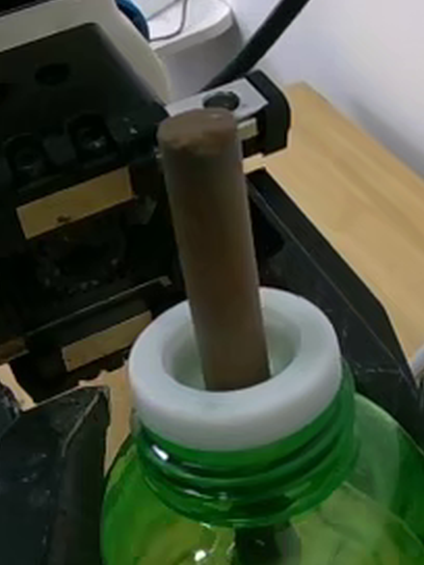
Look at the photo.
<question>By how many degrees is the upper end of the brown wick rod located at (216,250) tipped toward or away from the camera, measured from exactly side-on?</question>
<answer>Toward the camera by 26 degrees</answer>
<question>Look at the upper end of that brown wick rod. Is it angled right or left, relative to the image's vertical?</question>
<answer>Left</answer>
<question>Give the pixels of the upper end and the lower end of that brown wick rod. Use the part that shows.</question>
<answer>(193,108) and (238,389)</answer>
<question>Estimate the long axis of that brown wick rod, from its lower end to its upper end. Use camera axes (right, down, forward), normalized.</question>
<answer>(-0.14, -0.88, -0.46)</answer>
